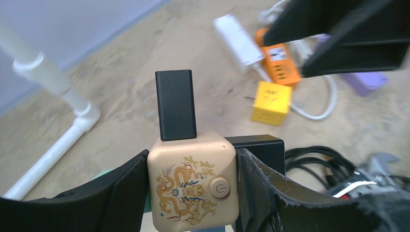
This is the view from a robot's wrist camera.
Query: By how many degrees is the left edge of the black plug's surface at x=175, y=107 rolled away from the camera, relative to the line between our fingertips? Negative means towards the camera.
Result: -7
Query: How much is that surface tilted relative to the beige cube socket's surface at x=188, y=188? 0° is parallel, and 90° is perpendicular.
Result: 1°
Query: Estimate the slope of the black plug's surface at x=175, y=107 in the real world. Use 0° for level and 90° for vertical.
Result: 29°
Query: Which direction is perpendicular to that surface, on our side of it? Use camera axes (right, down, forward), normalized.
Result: x=0.11, y=0.02, z=-0.99
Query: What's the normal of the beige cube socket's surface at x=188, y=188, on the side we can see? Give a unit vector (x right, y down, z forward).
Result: x=0.09, y=0.02, z=-1.00
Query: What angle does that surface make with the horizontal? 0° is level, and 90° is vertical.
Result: 29°
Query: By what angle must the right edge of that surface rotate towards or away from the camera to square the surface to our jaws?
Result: Turn it towards the camera by 5°
